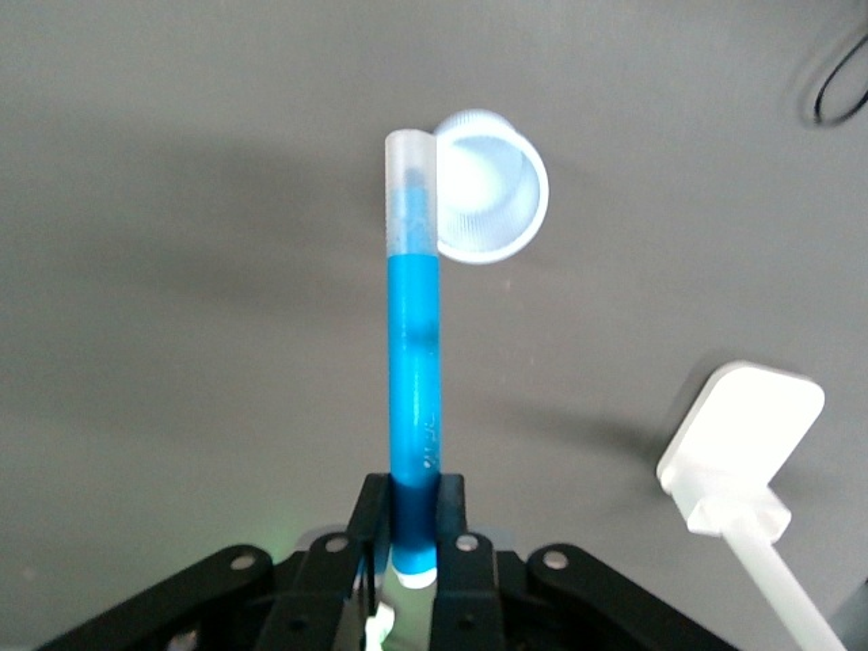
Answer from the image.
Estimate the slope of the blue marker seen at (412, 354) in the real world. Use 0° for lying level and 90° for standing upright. 28 degrees
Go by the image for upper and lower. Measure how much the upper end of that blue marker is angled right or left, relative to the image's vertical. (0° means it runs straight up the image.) 1 degree left
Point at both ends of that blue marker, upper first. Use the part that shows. (408, 130) and (417, 588)
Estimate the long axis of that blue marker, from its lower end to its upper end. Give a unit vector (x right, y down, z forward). (-0.02, -1.00, 0.01)
